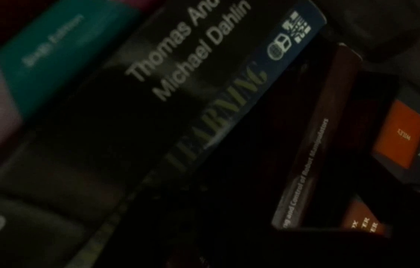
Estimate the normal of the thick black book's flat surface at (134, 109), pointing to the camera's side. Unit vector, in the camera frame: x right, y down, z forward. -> [0.23, 0.03, -0.97]
